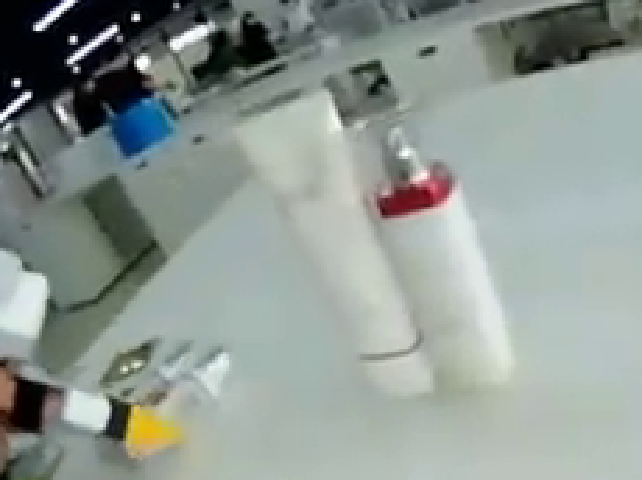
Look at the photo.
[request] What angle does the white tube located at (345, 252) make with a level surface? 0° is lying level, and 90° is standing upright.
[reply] 88°
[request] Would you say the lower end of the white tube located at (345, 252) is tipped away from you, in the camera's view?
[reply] yes
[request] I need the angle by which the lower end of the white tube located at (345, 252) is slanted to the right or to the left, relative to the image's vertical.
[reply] 23° right
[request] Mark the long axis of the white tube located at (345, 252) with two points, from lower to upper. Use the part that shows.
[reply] (407, 399) and (280, 107)
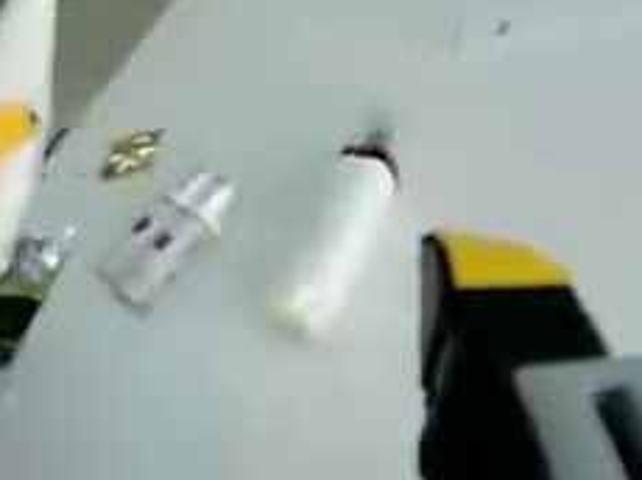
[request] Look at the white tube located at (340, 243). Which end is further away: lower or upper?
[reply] upper
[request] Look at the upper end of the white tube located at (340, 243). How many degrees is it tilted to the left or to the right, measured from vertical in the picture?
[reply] 23° right
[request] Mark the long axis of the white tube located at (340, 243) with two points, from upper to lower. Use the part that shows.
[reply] (377, 149) and (297, 335)
